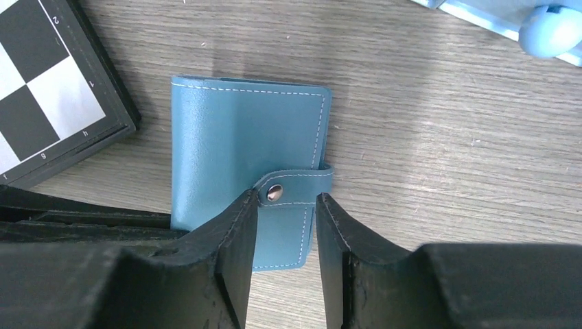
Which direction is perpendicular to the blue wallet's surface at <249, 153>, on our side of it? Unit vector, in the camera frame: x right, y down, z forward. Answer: (0.29, 0.33, -0.90)
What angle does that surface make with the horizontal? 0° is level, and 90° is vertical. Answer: 27°
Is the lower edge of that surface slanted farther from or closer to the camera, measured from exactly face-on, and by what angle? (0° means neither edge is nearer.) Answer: 17° farther
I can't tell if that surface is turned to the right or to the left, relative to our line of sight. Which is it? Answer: right
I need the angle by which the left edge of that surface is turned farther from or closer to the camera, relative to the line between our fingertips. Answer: 17° closer
